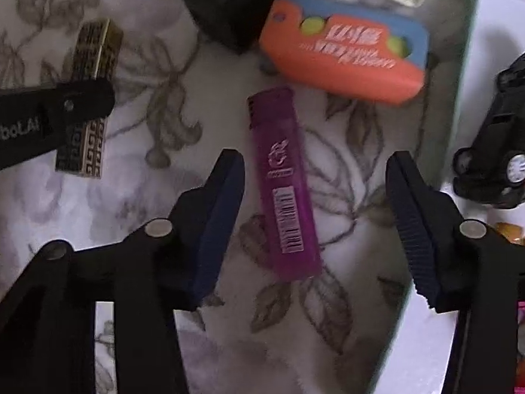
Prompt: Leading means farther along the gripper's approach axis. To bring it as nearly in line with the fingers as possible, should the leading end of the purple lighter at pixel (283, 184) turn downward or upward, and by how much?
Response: Turn it 52 degrees down

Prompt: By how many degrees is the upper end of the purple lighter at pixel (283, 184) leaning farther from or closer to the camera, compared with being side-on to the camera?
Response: 5 degrees farther

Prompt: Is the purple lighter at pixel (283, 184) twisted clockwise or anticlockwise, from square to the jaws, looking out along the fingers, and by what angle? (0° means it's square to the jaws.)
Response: 13 degrees anticlockwise

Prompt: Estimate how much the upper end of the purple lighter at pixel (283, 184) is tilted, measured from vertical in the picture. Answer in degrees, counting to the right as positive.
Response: -10

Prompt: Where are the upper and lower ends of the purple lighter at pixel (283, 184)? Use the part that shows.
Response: (268, 87) and (301, 280)

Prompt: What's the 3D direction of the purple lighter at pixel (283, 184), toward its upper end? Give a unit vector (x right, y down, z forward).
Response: x=-0.15, y=-0.99, z=0.05

